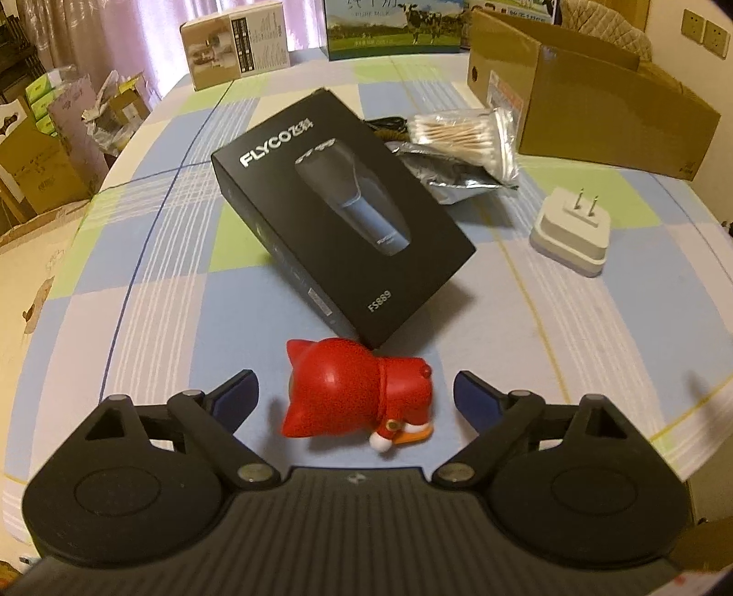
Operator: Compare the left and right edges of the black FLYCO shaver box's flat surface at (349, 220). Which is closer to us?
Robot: the left edge
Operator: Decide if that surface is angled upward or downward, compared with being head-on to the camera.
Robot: upward
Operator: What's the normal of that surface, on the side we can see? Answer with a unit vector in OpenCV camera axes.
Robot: x=0.24, y=-0.14, z=-0.96
